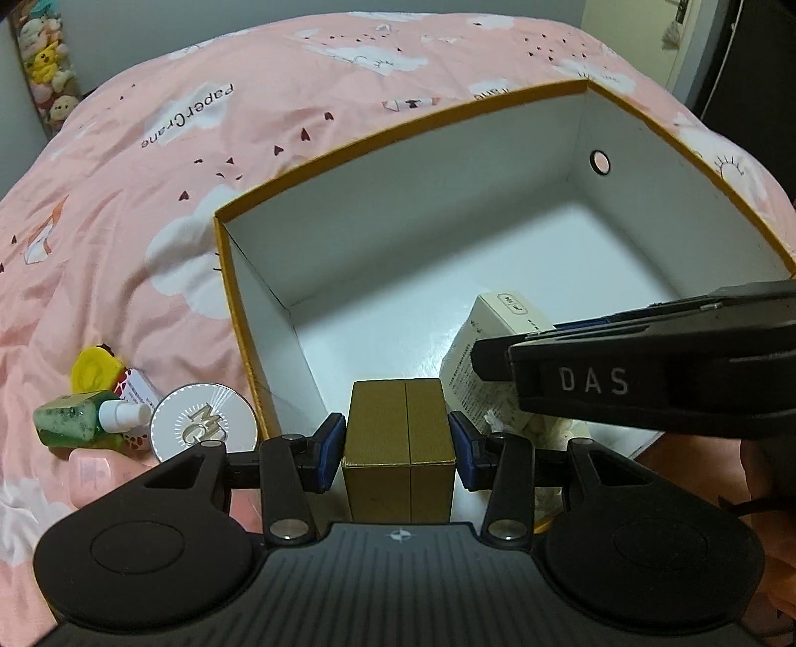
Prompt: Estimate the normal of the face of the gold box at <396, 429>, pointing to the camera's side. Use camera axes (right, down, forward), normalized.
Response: [-0.07, -0.85, -0.53]

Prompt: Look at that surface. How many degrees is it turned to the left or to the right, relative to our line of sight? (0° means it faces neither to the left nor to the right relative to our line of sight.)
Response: left by 6 degrees

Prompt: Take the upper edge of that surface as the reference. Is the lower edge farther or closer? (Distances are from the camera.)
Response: closer

